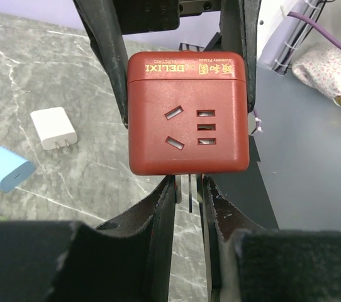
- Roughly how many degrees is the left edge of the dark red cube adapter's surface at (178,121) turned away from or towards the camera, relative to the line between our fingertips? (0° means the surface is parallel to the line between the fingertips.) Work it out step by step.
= Normal (right, down, forward): (-0.08, -0.02, -1.00)
Line between the fingertips: (0.99, 0.01, -0.13)
Result: 3 deg towards
